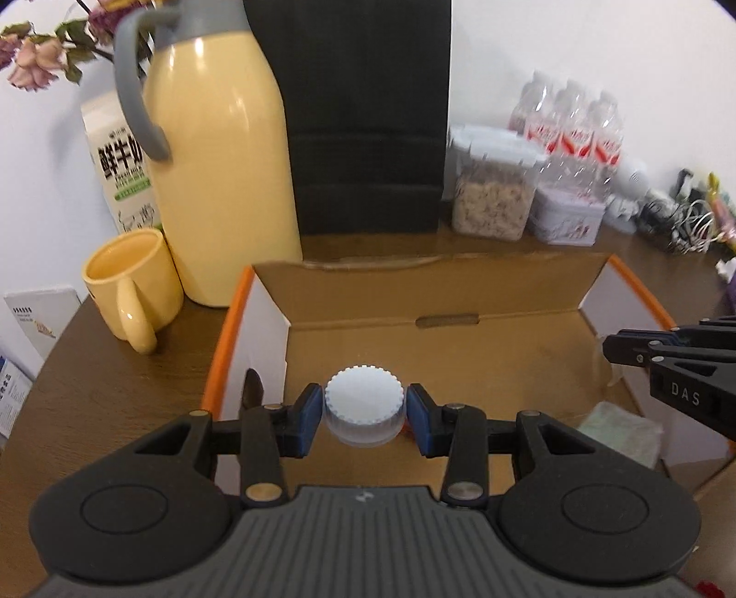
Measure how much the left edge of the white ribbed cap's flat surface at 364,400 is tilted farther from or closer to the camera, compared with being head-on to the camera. 0°.
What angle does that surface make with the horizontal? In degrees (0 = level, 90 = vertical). 5°.
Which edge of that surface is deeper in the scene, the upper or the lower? Upper.
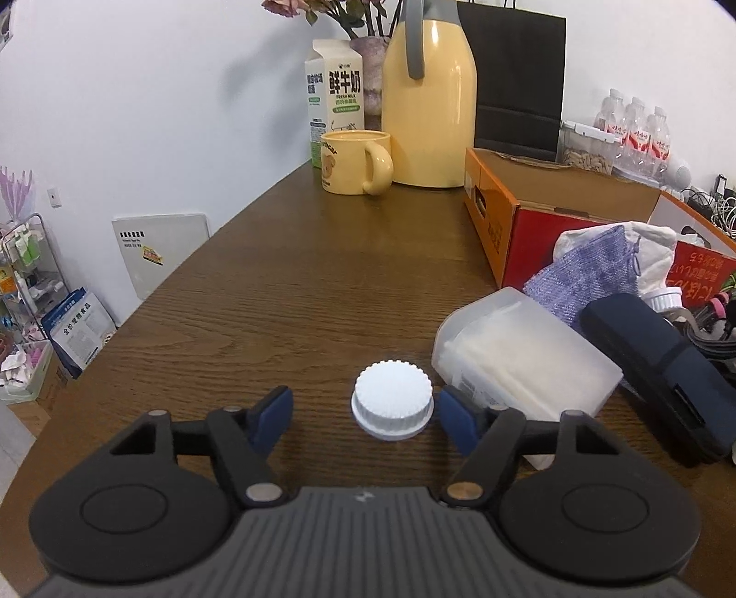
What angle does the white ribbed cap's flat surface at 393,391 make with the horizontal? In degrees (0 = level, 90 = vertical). 5°.
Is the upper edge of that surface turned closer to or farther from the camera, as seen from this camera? Farther.
